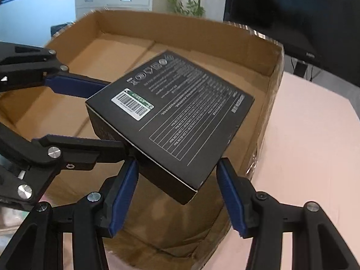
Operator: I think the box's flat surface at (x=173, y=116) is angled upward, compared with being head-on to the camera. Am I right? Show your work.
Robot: Normal (right, down, forward): (0.16, -0.48, -0.86)
Result: Yes
